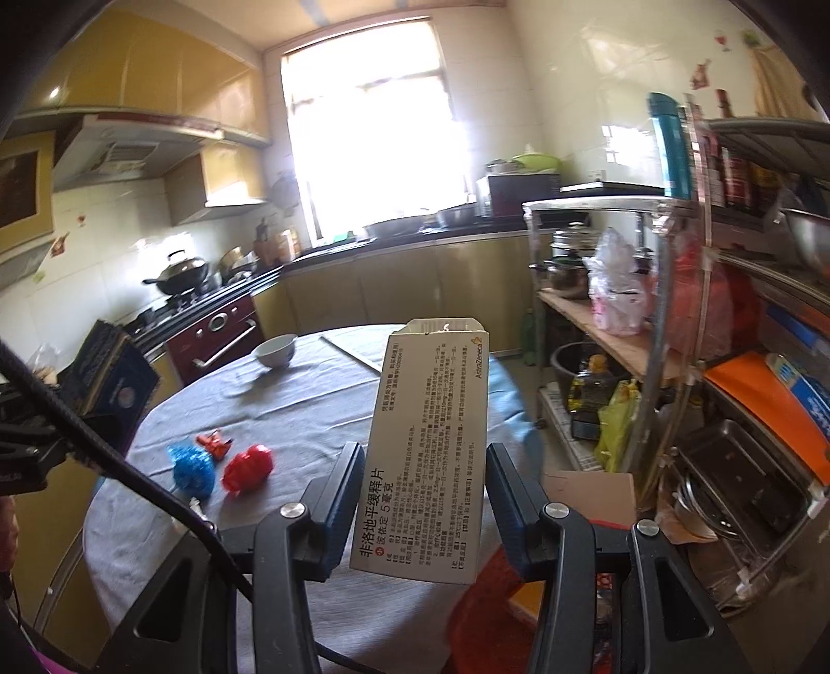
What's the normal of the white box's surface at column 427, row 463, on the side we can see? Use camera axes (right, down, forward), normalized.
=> x=-0.16, y=-0.57, z=-0.81
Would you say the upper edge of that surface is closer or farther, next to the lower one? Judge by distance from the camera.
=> farther
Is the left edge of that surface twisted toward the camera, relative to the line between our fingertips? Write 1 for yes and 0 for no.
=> 0
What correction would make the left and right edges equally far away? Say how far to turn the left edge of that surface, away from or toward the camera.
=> turn it 8 degrees toward the camera
